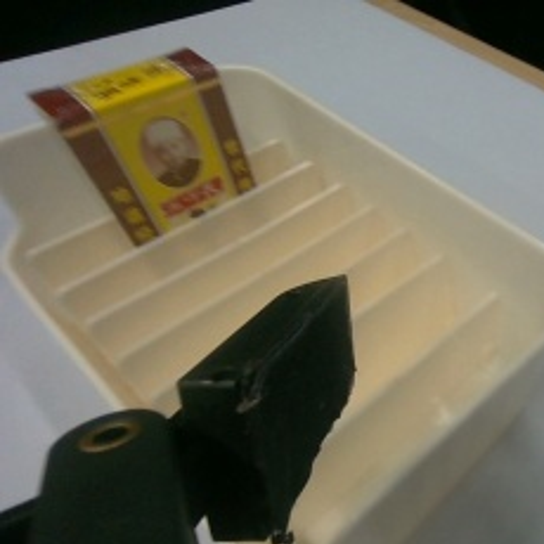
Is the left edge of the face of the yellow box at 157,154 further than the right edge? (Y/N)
N

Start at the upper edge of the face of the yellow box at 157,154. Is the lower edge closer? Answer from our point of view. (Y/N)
N

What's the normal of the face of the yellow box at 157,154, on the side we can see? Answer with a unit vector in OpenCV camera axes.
x=0.54, y=0.53, z=-0.65

